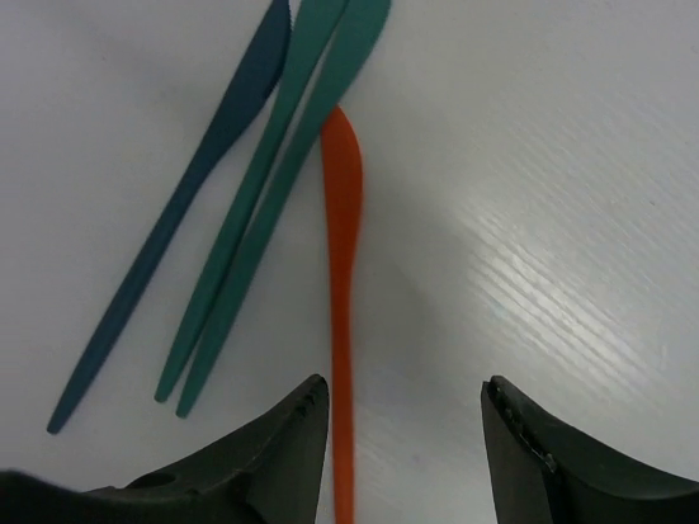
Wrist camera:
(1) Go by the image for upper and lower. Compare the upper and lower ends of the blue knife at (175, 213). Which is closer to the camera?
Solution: upper
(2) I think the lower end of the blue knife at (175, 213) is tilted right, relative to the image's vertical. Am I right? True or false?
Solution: false
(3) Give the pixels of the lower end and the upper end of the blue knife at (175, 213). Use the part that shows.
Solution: (49, 432) and (295, 7)
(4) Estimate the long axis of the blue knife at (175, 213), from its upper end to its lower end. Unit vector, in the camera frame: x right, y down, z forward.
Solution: (-0.55, 0.82, 0.16)
